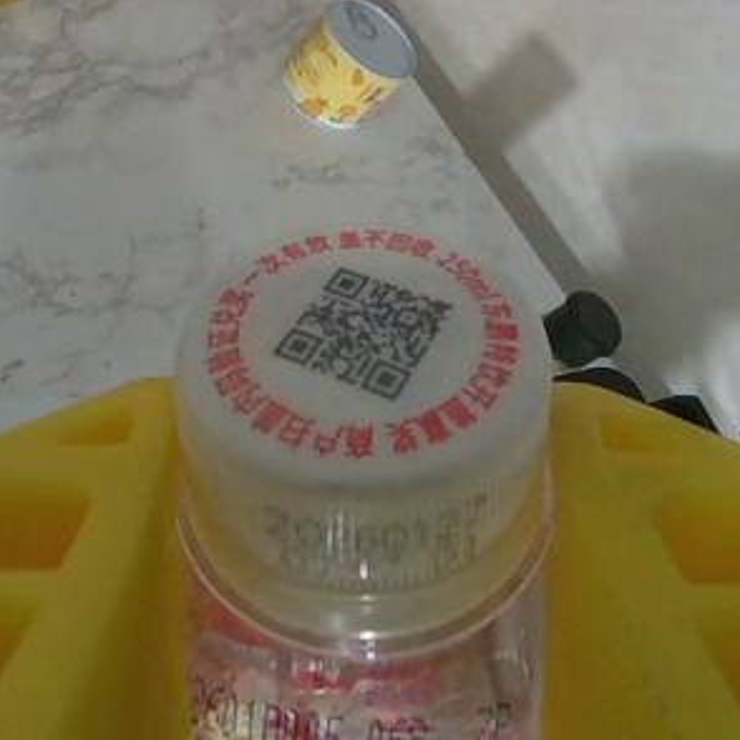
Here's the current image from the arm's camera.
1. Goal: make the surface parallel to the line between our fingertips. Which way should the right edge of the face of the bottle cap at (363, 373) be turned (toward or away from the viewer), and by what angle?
0°
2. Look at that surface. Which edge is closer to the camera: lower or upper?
Lower
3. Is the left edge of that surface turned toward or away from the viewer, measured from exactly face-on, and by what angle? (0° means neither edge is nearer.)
1° toward
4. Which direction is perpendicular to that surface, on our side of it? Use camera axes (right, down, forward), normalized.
(0.01, -0.69, -0.73)
